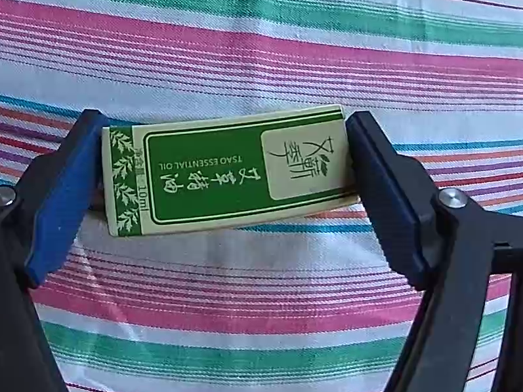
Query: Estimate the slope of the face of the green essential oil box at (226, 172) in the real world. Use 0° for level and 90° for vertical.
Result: 4°.
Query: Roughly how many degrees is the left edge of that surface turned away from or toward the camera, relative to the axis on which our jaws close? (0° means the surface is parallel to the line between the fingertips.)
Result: Toward by 3°.
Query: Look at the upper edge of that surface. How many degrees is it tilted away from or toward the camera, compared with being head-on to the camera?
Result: Away by 4°.
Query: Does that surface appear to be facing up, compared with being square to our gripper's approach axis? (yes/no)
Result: Yes.
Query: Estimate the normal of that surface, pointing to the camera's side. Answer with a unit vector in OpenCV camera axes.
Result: (0.14, -0.01, -0.99)
